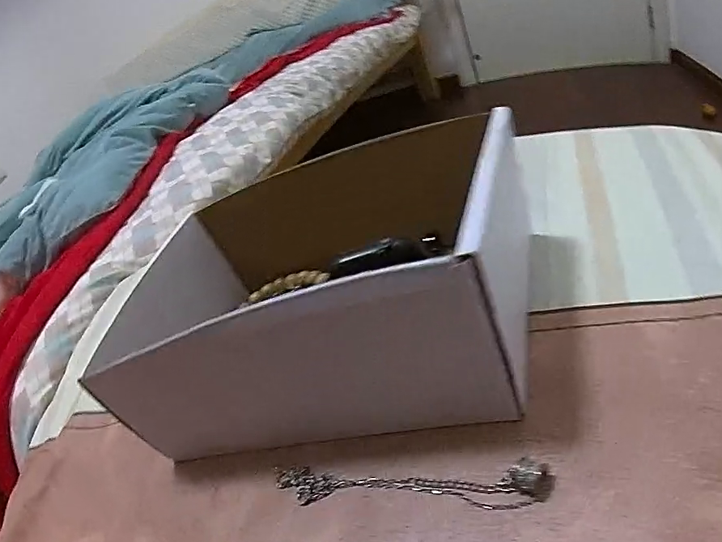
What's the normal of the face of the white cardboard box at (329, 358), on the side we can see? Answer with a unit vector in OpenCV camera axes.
x=-0.23, y=0.61, z=-0.76

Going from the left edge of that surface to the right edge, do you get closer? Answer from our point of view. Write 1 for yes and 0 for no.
1

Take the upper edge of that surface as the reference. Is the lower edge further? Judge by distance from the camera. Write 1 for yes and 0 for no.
1

